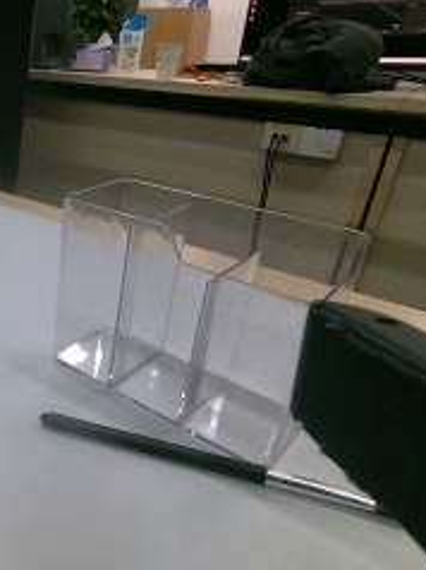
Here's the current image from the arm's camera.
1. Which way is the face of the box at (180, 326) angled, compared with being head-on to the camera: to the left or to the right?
to the left
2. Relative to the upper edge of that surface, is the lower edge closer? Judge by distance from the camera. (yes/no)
no
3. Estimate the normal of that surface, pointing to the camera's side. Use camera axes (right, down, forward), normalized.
(-0.43, 0.30, -0.85)
